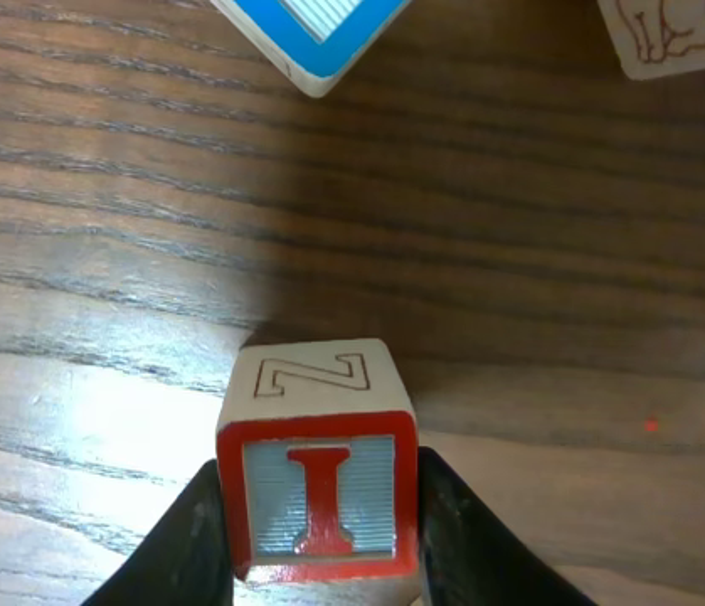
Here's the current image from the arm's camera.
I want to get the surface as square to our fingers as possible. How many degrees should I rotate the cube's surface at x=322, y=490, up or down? Turn it 11° down.
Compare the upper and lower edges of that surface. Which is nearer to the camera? Upper.
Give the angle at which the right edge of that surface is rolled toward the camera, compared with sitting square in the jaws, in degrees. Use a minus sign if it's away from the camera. 0
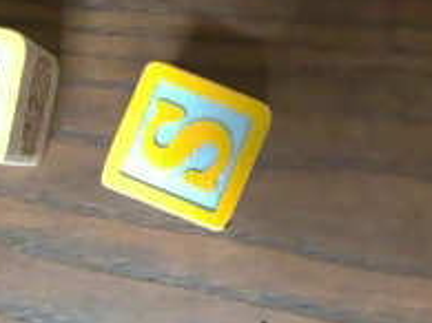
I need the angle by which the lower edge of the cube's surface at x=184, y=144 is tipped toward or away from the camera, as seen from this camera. 2° toward.
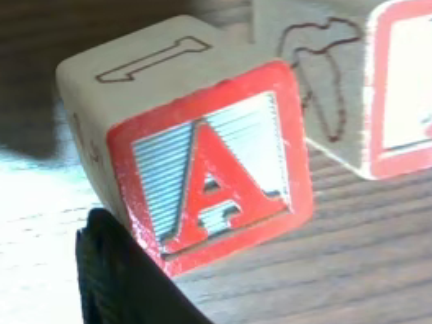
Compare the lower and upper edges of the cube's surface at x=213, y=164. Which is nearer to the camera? Upper.
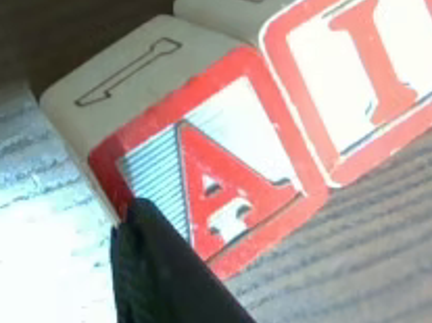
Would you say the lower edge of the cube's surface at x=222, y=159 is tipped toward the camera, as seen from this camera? Nope.
